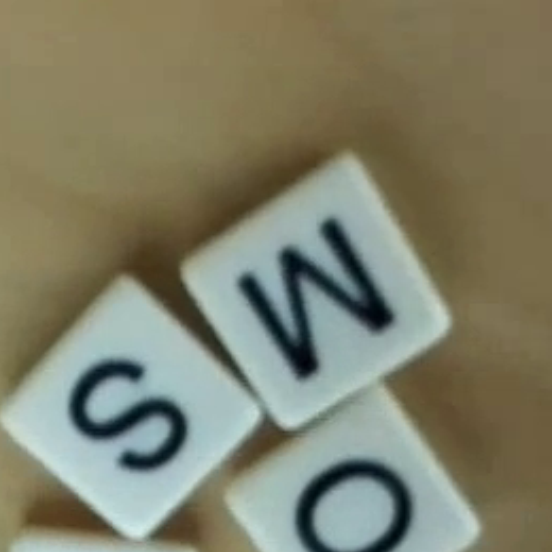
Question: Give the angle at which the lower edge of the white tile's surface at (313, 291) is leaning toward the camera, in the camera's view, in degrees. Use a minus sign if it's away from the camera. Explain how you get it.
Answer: Normal (right, down, forward): [0.02, 0.19, -0.98]
Result: -11

